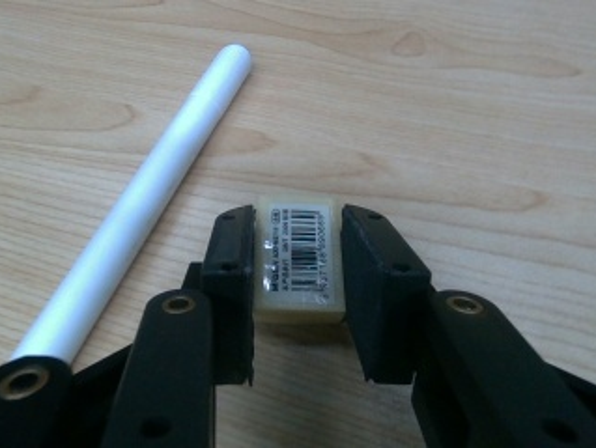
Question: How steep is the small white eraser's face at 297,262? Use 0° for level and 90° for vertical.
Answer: 5°.

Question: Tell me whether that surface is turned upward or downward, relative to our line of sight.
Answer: Upward.

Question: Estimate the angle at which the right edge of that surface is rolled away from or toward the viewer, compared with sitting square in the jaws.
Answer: Away from the viewer by 1°.

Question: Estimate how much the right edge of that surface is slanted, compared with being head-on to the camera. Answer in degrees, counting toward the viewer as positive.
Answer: -7

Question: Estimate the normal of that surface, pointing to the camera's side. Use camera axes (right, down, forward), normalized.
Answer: (0.11, -0.45, -0.88)

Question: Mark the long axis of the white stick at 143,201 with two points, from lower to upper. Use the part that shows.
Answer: 35,369 and 243,47

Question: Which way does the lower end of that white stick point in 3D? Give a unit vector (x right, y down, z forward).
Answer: (-0.36, 0.82, -0.45)

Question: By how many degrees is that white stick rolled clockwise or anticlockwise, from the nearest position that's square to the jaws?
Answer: Clockwise by 31°.

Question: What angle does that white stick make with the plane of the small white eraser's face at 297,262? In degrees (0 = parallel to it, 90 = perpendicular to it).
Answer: 1°.

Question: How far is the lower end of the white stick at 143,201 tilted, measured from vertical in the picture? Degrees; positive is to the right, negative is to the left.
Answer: -33

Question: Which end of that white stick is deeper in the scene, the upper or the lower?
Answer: The upper end.

